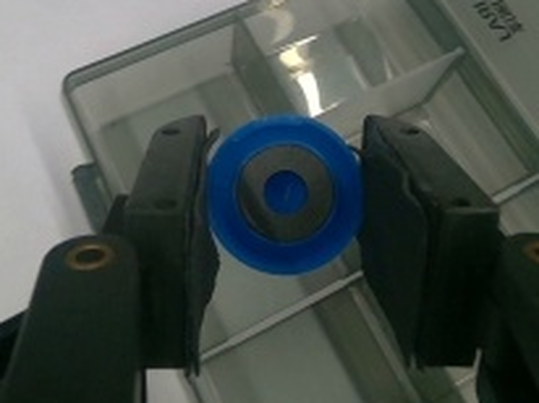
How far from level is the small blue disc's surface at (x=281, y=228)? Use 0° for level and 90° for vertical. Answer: 25 deg
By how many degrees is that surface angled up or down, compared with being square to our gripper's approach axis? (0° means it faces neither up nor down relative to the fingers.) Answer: Up by 15 deg
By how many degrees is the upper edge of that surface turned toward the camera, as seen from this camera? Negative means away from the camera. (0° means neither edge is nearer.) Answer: 13
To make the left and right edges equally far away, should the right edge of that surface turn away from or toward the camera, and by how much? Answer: Turn it toward the camera by 8 deg
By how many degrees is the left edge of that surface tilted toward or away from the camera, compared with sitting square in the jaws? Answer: Toward the camera by 3 deg
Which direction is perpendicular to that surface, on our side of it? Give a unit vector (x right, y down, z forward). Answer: x=0.11, y=0.18, z=-0.98
